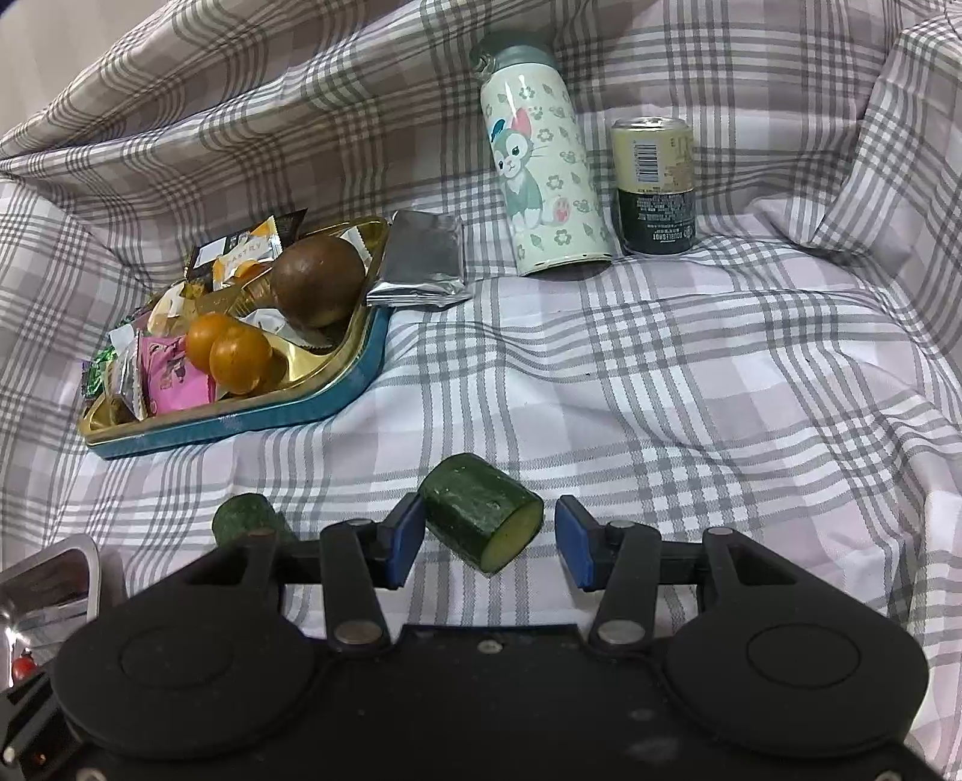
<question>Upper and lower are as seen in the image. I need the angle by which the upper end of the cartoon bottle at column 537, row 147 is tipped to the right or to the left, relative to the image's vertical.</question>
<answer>Left by 14°.</answer>
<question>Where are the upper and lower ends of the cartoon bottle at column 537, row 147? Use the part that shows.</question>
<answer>column 504, row 28 and column 565, row 270</answer>
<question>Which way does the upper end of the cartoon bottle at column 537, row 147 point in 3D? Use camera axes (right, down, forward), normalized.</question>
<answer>[-0.19, -0.98, -0.09]</answer>
